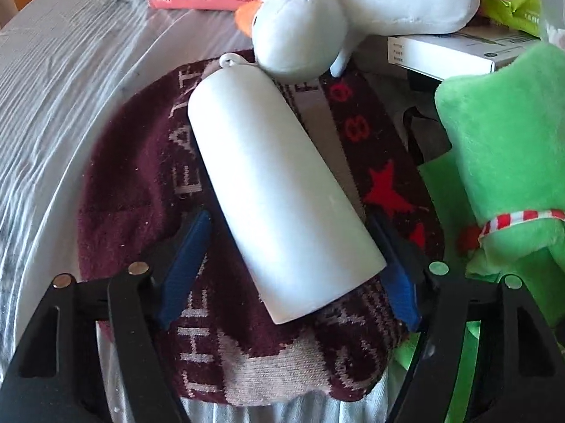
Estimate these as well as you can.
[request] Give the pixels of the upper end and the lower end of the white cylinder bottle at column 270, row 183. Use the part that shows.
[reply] column 214, row 59 and column 329, row 304
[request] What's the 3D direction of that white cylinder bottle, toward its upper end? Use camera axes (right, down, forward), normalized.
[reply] [-0.41, -0.87, 0.28]
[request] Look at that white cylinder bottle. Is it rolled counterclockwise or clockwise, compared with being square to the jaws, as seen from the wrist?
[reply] counterclockwise
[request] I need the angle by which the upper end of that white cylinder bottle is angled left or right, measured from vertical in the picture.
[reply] left by 25 degrees
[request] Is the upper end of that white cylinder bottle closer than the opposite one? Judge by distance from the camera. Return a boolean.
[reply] false
